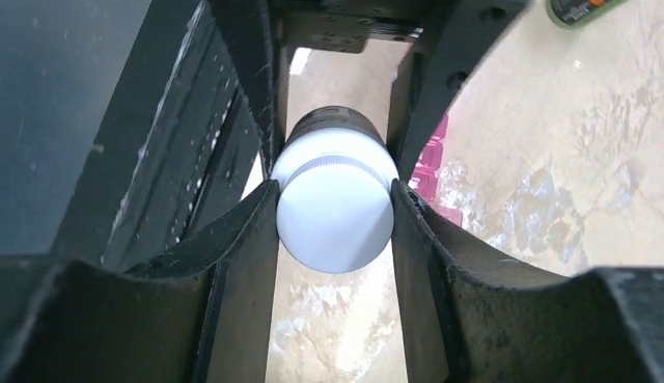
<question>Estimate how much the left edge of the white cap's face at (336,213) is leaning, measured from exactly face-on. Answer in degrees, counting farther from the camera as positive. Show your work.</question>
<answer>Normal (right, down, forward): (0.00, 0.36, -0.93)
Result: -1</answer>
